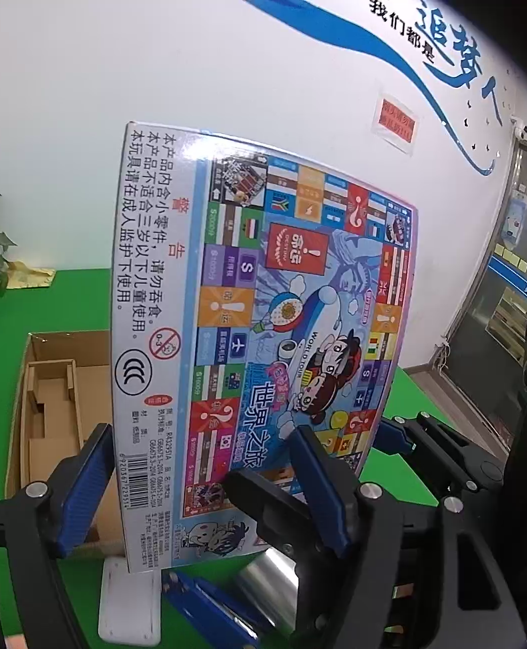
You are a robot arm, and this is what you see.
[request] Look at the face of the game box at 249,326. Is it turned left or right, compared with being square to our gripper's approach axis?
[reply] Right
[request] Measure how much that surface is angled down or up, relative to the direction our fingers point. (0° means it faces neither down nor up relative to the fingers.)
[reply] 1° down
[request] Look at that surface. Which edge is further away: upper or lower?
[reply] Lower
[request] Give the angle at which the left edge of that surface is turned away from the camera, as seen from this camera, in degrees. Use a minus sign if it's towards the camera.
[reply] -26
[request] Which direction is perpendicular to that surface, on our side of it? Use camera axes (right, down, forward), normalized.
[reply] [0.46, 0.21, -0.86]
